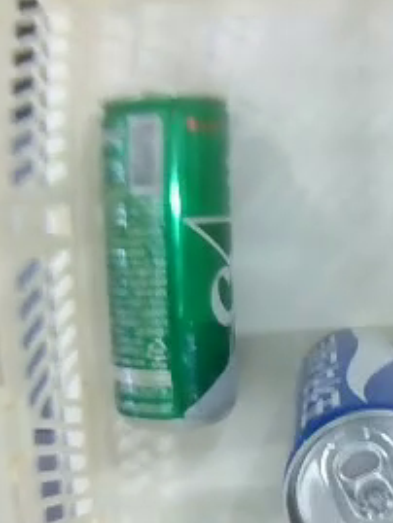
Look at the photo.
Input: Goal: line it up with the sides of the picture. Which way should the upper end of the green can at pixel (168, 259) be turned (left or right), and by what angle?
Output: Turn it right by 2 degrees.
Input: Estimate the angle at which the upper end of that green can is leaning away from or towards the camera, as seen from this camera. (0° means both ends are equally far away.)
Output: Towards by 5 degrees.
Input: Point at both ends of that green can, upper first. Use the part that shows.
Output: (167, 96) and (176, 422)
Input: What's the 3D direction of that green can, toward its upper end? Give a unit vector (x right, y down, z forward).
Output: [-0.03, -1.00, -0.08]
